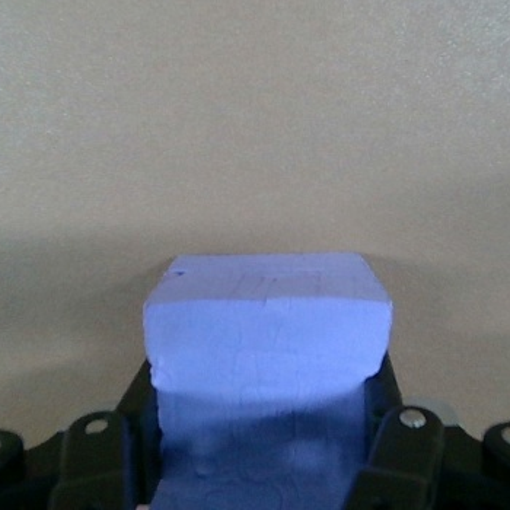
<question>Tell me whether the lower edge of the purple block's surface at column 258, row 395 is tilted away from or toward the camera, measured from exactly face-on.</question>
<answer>away from the camera</answer>
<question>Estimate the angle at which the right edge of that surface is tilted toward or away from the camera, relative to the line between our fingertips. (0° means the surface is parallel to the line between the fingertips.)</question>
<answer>3° away from the camera</answer>
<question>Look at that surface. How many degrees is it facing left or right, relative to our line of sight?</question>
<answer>1° left</answer>
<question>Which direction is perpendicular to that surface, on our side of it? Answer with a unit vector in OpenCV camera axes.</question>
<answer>(-0.03, 0.20, -0.98)</answer>
